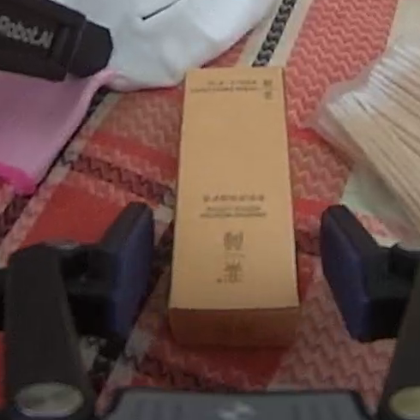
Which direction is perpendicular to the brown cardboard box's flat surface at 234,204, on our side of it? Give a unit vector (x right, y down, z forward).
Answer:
[-0.08, -0.53, -0.84]
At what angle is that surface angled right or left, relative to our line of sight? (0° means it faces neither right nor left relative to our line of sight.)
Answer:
left by 3°
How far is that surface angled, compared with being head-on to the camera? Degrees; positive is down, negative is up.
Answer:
-33
